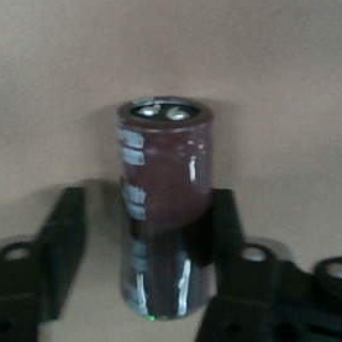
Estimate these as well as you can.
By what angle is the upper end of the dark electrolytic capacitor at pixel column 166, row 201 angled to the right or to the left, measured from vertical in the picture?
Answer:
Right by 2 deg.
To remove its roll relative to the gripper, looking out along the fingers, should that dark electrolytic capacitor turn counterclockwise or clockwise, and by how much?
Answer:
Turn it CCW by 3 deg.
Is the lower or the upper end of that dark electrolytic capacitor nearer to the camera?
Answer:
Upper.
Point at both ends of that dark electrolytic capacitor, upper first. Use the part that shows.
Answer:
column 170, row 96 and column 162, row 319
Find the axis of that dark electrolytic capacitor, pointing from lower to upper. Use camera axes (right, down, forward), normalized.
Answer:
(0.03, -0.91, -0.41)
